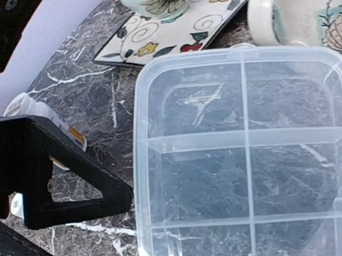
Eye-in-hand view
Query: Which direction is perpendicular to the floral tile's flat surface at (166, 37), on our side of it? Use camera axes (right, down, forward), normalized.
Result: (-0.45, -0.56, -0.70)
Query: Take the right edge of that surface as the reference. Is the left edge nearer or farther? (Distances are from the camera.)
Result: Farther
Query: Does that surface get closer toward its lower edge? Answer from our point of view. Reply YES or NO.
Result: YES
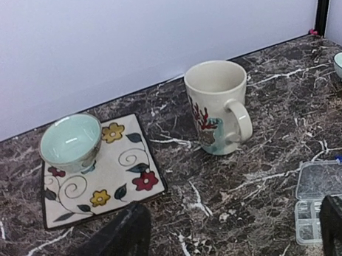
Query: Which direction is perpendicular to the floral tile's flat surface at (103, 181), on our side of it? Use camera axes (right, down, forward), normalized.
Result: (-0.17, -0.73, -0.66)
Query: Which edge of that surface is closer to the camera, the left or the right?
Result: The right edge
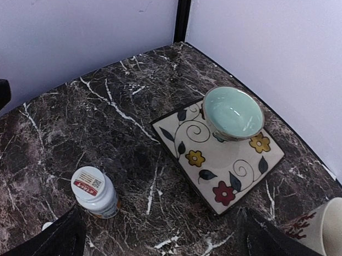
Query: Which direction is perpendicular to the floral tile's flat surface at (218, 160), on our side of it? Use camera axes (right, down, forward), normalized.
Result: (0.12, -0.58, -0.80)
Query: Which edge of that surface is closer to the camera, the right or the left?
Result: The left edge
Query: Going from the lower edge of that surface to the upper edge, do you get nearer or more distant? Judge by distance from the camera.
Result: More distant
